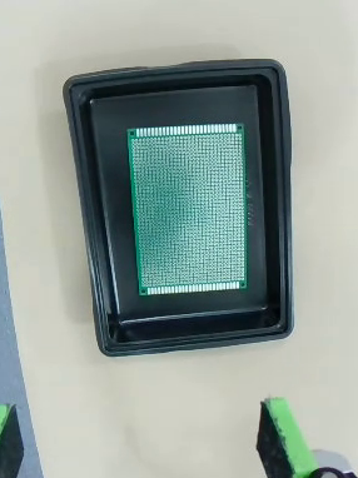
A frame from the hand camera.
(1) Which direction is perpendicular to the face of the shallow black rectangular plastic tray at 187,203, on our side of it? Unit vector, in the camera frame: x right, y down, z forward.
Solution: [0.07, 0.24, -0.97]
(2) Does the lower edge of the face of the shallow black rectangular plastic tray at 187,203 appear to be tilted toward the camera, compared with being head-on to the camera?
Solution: No.
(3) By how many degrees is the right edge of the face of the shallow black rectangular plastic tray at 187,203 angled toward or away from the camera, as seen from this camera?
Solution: 5 deg away.
